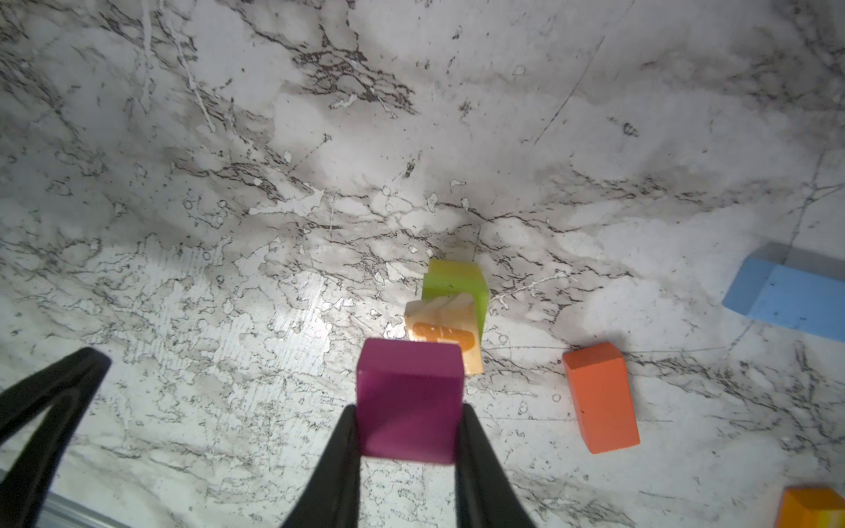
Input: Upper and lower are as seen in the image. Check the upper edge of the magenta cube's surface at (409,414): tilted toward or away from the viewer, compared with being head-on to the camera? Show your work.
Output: Normal (right, down, forward): x=-0.01, y=0.28, z=-0.96
Result: toward the viewer
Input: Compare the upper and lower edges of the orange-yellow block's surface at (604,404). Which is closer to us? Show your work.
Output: Normal (right, down, forward): x=-0.05, y=0.29, z=-0.96
Result: the upper edge
